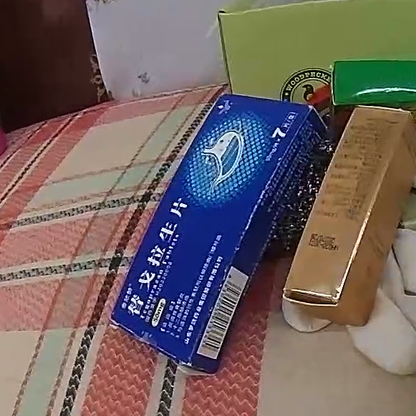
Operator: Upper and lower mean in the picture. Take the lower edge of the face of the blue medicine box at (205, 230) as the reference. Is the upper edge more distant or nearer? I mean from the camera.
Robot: more distant
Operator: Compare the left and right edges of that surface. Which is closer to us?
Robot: right
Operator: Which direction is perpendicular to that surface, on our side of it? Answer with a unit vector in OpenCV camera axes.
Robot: x=-0.58, y=-0.44, z=-0.69
